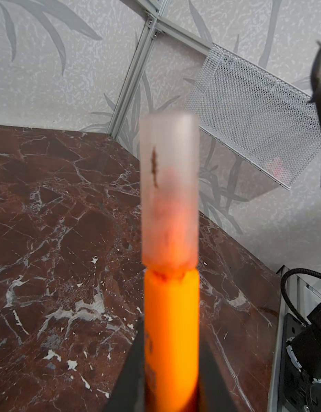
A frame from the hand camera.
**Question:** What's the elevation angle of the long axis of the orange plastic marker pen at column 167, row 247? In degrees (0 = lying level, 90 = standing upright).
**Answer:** 54°

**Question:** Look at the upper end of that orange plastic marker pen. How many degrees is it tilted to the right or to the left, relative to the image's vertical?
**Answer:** To the left by 2°

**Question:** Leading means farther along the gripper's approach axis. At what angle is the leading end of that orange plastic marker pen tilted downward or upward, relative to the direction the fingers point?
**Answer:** Upward by 71°

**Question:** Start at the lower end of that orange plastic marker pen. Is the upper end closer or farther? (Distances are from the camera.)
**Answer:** Closer

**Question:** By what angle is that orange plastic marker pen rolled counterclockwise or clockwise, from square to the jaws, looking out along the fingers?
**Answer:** Counterclockwise by 2°

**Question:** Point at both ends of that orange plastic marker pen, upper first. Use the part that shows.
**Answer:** column 162, row 111 and column 174, row 411

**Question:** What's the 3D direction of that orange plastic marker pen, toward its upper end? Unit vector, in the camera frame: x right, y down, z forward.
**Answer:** [-0.04, -0.99, -0.13]

